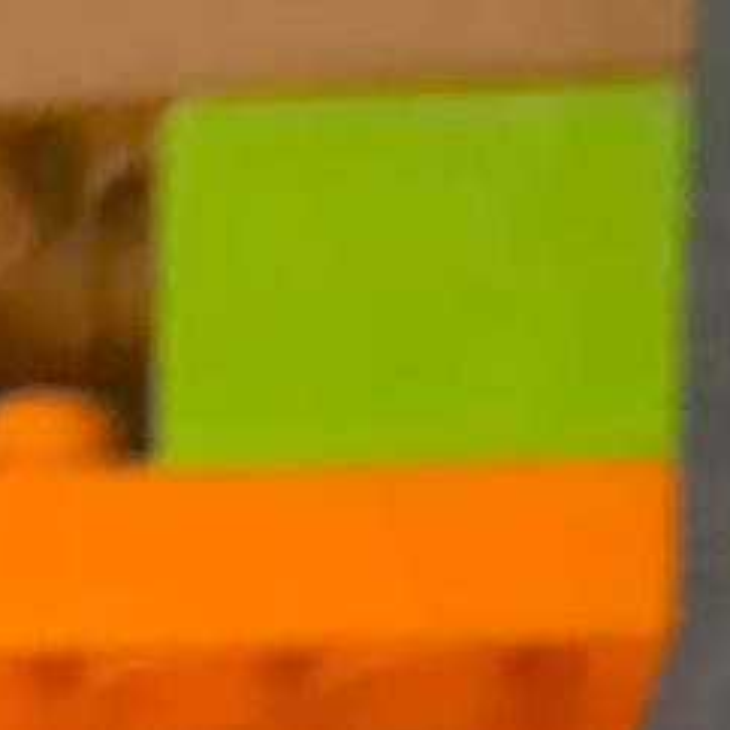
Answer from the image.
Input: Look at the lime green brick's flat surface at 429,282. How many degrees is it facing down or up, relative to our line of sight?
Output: 27° up
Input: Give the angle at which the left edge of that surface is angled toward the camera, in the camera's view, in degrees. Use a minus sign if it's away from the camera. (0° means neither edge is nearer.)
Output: -2
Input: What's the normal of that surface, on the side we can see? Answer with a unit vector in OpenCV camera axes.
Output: [-0.05, -0.43, -0.90]
